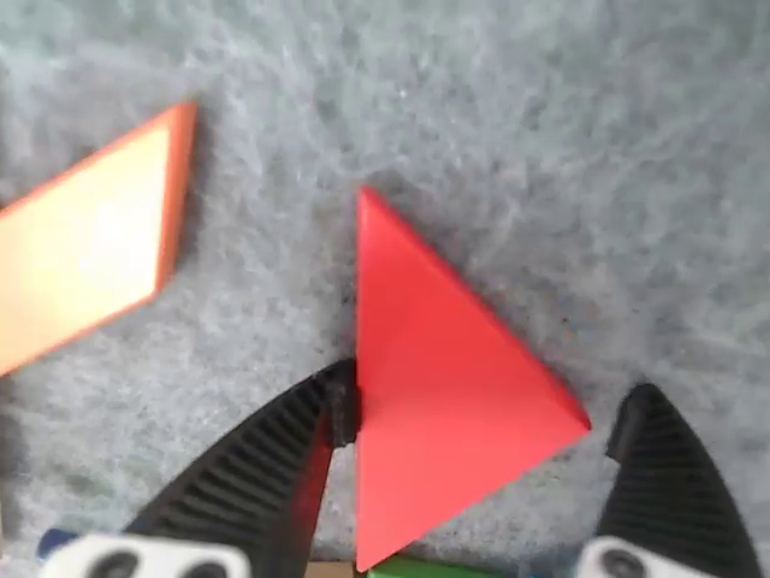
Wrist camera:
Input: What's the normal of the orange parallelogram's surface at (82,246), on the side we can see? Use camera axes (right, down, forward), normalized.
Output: [-0.06, 0.43, -0.90]
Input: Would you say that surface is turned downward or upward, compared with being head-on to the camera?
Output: Down
